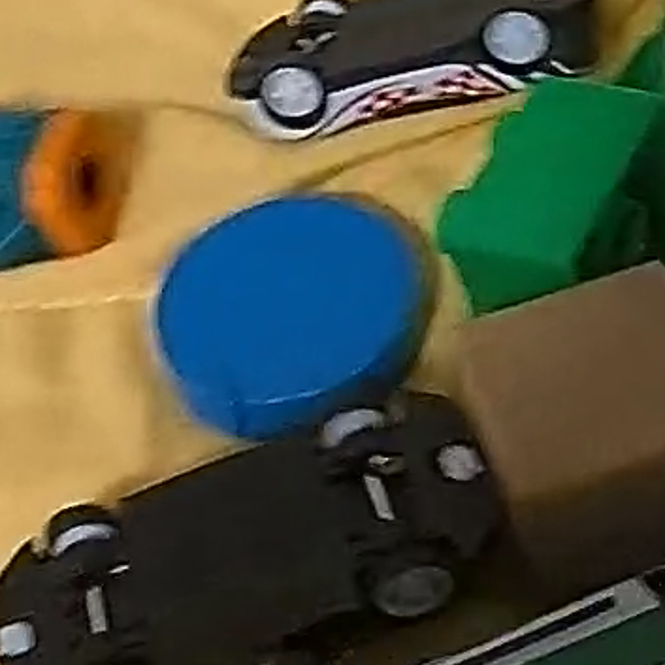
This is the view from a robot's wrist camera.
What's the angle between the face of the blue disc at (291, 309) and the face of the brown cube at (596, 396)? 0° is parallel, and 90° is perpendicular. 2°
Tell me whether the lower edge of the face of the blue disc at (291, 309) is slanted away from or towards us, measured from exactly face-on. towards
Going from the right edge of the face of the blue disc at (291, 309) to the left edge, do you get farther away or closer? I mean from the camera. farther away
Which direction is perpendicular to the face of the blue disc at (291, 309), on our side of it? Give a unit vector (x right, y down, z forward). [-0.17, -0.61, -0.77]
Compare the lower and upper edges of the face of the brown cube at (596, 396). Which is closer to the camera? lower
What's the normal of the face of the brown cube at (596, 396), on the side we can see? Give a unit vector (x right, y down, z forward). [-0.20, -0.60, -0.78]
